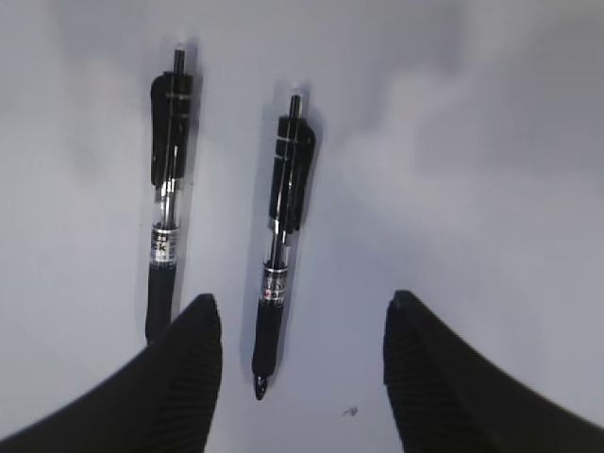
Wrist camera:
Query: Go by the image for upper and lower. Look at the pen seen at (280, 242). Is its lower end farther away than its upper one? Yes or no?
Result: yes
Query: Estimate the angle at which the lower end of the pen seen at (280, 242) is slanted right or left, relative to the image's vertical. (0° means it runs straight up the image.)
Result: 8 degrees left
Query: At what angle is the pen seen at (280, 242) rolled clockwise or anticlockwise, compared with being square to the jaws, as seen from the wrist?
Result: 8 degrees clockwise
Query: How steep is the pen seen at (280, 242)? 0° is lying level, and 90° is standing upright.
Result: 0 degrees
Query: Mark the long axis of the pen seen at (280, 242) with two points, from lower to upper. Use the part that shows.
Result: (257, 399) and (301, 94)
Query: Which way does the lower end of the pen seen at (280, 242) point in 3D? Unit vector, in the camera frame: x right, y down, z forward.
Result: x=-0.15, y=0.92, z=0.35
